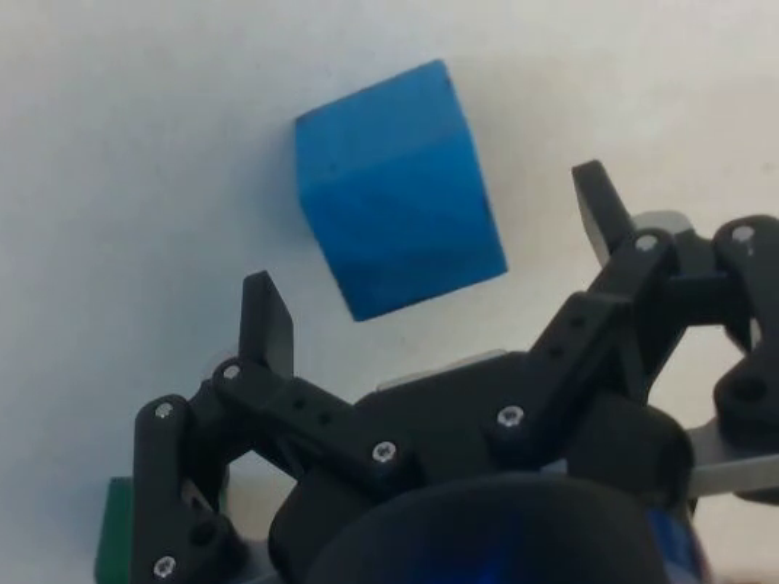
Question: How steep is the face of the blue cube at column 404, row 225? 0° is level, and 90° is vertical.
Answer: 3 degrees

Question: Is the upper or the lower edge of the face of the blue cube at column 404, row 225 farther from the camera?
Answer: The lower edge

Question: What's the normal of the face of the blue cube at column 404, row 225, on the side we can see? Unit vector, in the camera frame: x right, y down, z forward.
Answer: (0.06, 0.56, -0.83)

